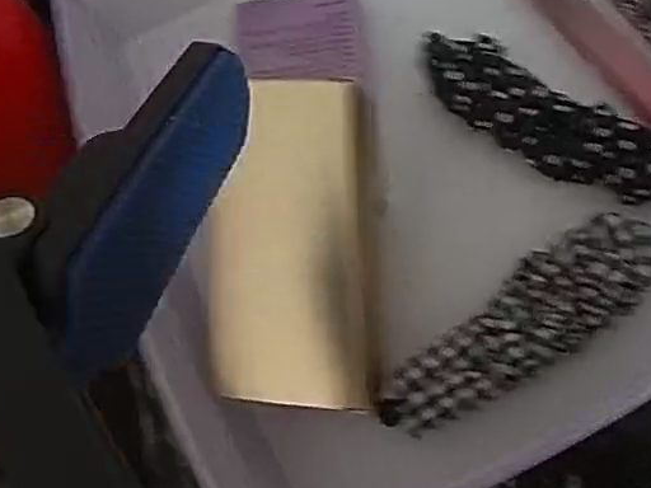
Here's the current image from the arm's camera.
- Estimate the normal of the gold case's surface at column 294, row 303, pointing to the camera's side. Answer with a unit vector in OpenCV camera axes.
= (-0.18, -0.04, -0.98)
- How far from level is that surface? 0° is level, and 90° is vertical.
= 13 deg
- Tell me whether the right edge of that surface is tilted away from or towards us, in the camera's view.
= Towards
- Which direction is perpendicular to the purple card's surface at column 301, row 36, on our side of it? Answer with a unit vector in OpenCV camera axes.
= (-0.28, -0.25, -0.93)
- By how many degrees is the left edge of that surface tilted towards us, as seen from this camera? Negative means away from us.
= -19
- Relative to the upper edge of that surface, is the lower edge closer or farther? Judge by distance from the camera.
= Closer
